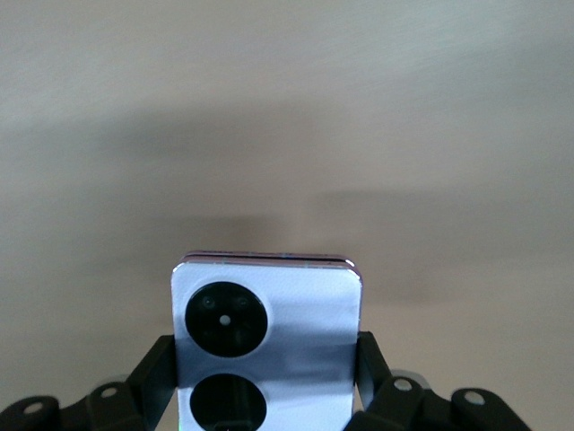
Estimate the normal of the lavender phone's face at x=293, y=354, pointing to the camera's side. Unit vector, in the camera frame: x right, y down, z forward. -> x=0.02, y=0.17, z=-0.98
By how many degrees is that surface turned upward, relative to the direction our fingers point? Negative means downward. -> -4
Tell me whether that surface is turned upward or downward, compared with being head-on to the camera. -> Down.
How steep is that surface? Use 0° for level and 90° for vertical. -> 11 degrees.
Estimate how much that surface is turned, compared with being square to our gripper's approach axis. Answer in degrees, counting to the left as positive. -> -1
